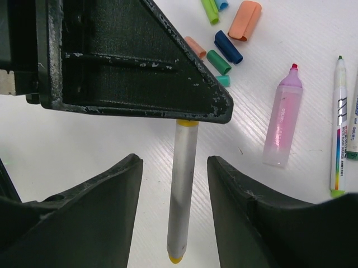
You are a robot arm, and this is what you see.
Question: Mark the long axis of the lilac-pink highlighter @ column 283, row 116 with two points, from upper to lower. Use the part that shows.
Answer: column 295, row 63 and column 273, row 164

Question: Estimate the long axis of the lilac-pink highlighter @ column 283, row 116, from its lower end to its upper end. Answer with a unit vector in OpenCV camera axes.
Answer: [0.23, -0.97, 0.03]

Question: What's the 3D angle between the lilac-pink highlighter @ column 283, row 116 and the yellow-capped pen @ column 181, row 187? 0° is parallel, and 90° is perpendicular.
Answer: 21°

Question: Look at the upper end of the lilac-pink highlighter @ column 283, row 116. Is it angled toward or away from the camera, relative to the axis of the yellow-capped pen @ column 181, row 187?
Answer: away

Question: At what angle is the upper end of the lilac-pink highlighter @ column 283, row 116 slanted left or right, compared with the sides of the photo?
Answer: 12° right

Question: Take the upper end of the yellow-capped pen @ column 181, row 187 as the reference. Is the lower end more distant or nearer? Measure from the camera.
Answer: more distant

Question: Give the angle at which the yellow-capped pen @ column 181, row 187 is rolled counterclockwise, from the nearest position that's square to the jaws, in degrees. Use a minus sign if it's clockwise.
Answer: -4

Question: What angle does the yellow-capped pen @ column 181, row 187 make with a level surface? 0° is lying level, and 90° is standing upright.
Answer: 19°

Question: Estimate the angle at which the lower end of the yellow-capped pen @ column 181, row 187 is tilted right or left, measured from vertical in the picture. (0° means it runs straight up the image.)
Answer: 5° left

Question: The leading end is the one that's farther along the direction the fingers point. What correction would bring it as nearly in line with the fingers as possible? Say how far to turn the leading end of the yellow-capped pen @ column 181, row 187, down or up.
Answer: turn it 57° down

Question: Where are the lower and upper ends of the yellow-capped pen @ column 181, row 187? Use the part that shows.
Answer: column 175, row 263 and column 187, row 120

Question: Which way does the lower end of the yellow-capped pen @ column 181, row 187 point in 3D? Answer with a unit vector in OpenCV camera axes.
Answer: [-0.07, 0.96, 0.29]

